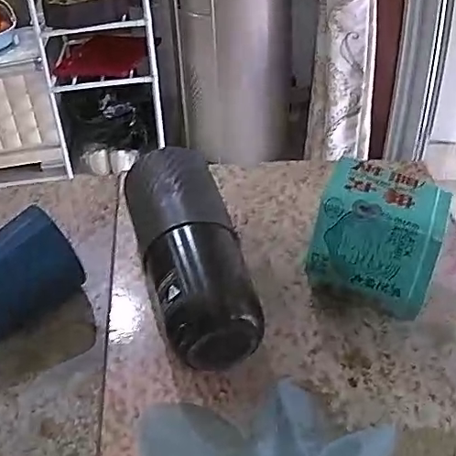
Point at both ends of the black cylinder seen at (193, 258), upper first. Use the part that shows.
(155, 150) and (228, 367)
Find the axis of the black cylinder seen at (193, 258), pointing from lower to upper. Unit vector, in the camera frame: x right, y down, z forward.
(-0.29, -0.73, 0.62)
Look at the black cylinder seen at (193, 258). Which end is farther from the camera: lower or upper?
upper
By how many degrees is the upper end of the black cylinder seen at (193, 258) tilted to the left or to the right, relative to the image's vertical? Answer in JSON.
{"direction": "left", "degrees": 19}
